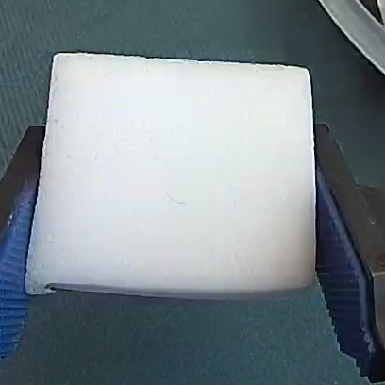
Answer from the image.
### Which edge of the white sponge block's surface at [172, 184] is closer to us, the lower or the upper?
Lower

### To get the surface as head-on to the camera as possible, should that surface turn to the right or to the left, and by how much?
Turn it 2° left

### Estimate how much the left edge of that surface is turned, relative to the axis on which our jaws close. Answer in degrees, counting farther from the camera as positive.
-2

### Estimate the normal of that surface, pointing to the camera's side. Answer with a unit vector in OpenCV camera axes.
[0.06, -0.24, -0.97]

